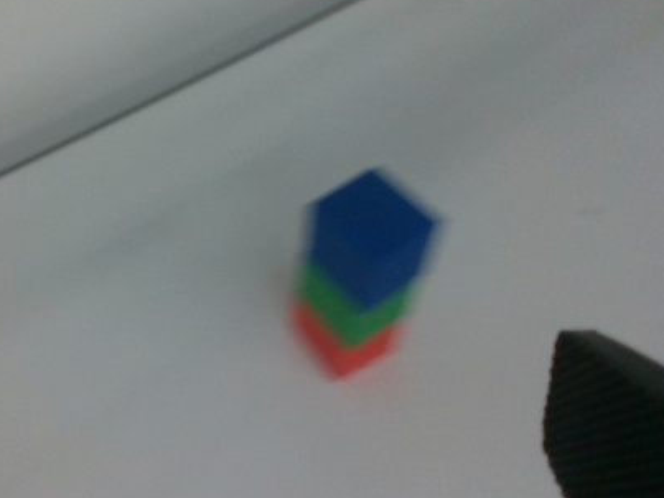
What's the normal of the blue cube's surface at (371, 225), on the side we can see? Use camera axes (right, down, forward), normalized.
[0.09, -0.49, -0.87]
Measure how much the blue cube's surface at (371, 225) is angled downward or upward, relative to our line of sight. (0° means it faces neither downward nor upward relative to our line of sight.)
up by 31 degrees
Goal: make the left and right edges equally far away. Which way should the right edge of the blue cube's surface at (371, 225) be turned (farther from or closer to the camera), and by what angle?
turn it closer to the camera by 9 degrees
